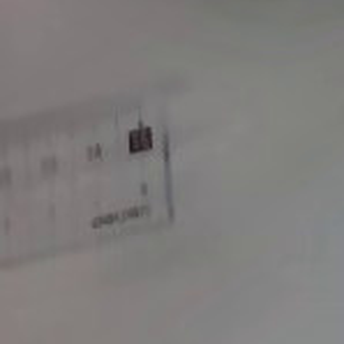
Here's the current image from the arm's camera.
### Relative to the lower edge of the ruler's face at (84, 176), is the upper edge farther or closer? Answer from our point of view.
Farther.

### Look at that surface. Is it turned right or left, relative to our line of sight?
Left.

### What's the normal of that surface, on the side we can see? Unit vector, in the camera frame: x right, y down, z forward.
(-0.41, -0.37, -0.83)

